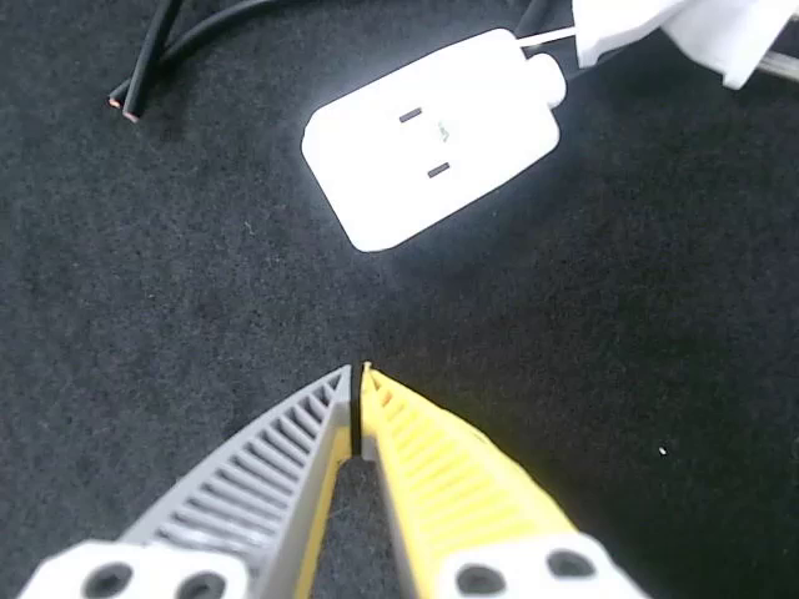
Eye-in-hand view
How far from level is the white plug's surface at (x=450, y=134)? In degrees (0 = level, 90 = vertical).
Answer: 9 degrees
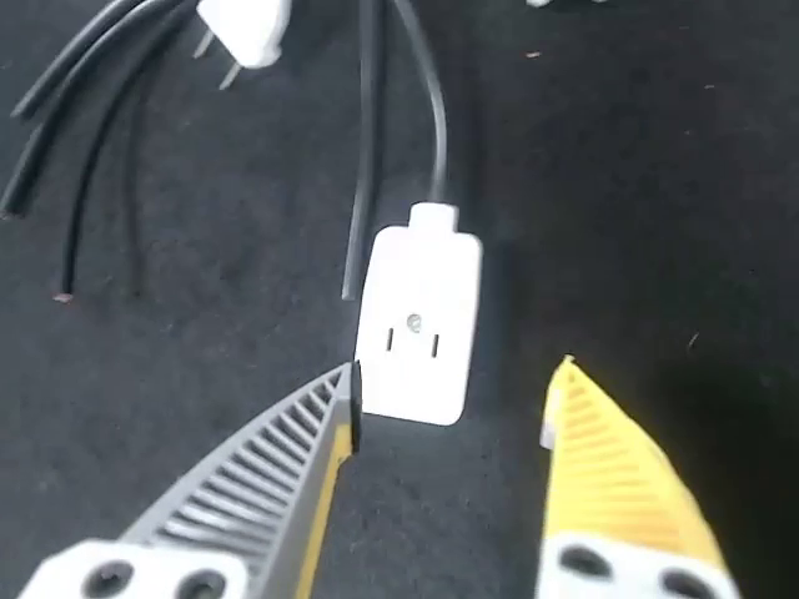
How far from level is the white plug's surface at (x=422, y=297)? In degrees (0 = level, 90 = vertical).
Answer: 6 degrees
